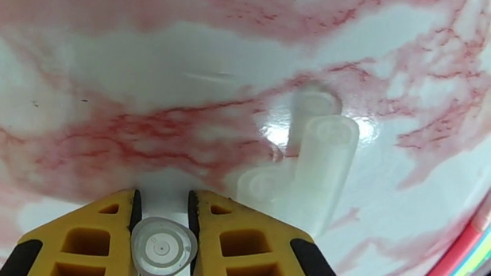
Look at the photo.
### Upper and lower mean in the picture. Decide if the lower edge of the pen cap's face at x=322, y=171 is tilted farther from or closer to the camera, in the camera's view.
farther

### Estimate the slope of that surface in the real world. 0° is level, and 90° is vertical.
0 degrees

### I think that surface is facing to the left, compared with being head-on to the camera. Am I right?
no

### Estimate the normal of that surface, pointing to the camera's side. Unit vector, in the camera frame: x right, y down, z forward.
[0.17, 0.58, -0.79]

